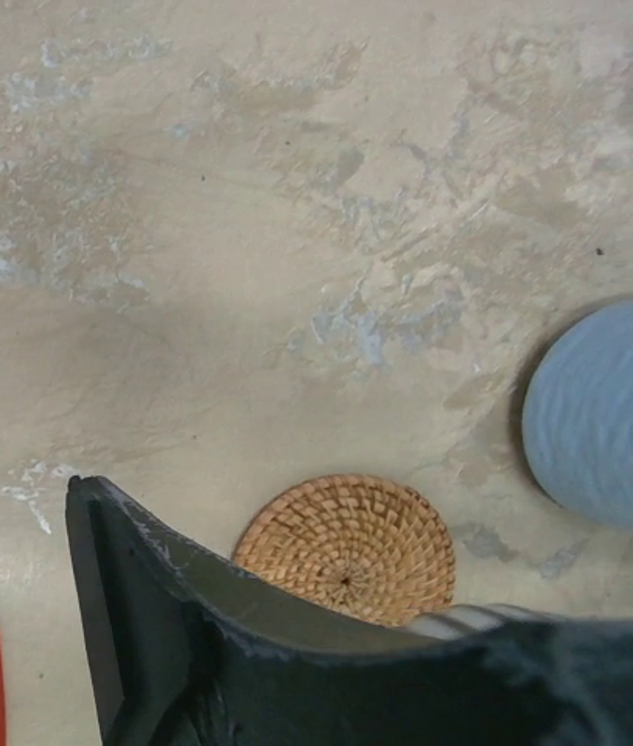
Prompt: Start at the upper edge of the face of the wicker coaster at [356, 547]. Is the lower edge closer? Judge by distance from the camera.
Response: no

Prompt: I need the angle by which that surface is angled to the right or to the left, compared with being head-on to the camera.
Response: right by 30°

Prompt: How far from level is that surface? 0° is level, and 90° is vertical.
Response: 0°

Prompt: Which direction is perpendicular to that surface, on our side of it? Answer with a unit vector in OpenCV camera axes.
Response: x=0.45, y=0.13, z=-0.88

